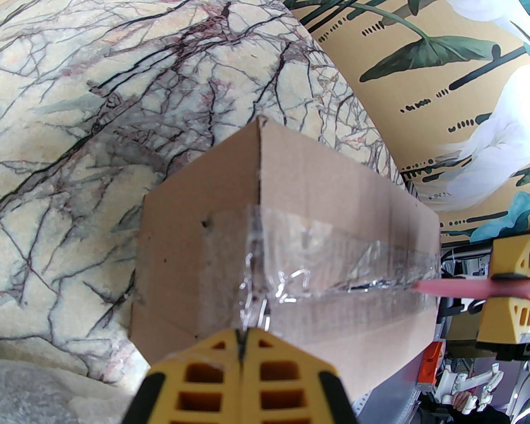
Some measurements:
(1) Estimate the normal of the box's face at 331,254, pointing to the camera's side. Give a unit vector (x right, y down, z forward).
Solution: [0.60, -0.10, -0.80]
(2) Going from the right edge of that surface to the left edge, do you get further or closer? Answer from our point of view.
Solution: closer
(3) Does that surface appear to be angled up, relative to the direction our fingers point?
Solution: yes
